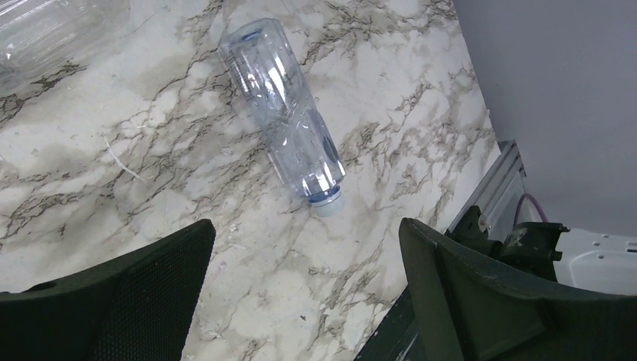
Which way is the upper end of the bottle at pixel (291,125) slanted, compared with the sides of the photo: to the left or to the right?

left

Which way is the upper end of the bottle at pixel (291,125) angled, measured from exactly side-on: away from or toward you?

toward

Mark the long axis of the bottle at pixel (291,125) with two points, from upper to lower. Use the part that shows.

(242,26) and (334,213)

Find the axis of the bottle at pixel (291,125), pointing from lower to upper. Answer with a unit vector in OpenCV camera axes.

[-0.41, -0.85, -0.33]

